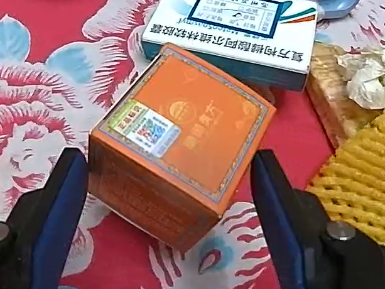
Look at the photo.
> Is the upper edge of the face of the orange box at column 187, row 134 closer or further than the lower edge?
Further.
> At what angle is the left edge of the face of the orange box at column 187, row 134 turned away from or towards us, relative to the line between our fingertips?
Towards us by 10°.
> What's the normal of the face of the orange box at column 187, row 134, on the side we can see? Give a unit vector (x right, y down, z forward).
[0.23, -0.43, -0.87]
